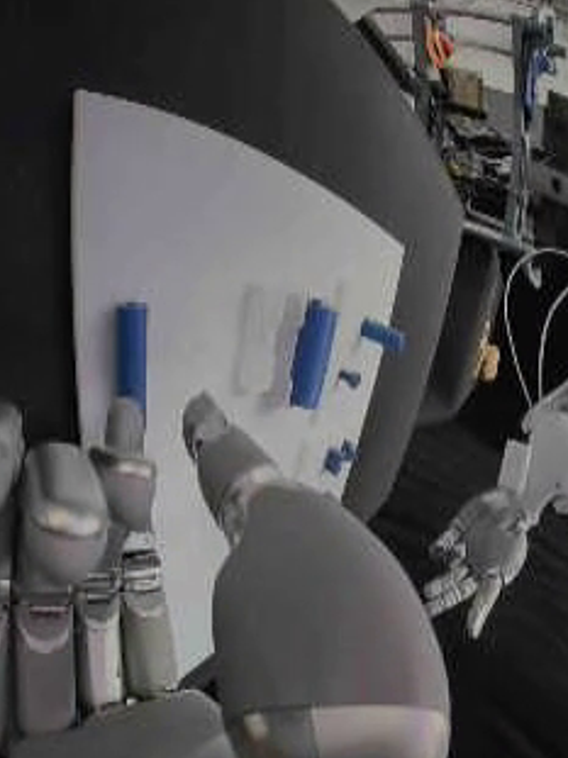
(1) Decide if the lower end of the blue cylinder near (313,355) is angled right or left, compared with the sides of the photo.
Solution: left
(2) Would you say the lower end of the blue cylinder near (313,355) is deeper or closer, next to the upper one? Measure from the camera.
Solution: deeper
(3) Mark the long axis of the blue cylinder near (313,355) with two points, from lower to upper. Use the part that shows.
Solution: (301,406) and (324,302)
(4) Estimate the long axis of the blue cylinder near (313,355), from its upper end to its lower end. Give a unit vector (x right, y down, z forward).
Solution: (-0.24, 0.93, 0.29)
